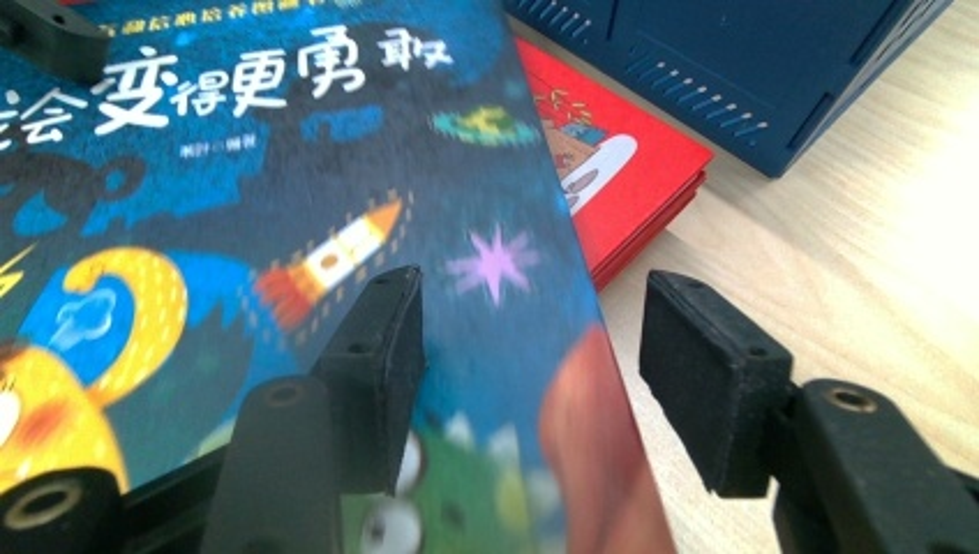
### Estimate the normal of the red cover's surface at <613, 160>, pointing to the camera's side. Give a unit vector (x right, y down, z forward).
[-0.05, -0.48, -0.87]

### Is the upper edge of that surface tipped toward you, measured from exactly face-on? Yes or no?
No.

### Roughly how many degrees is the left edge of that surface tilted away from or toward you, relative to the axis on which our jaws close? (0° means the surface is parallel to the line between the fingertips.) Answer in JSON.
{"direction": "away", "degrees": 4}

